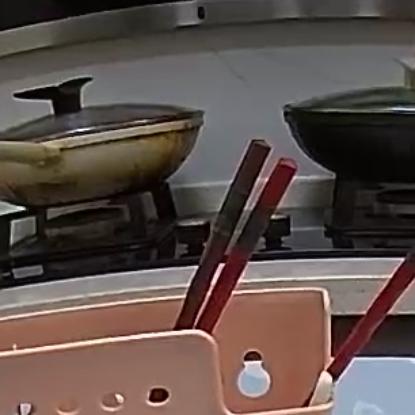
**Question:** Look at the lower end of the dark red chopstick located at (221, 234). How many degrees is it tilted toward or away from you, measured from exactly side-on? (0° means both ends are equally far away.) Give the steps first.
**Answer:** Ends: lower (183, 330); upper (262, 139)
Axis, upper to lower (right, down, forward): (-0.34, 0.92, 0.19)
Result: Away by 12°

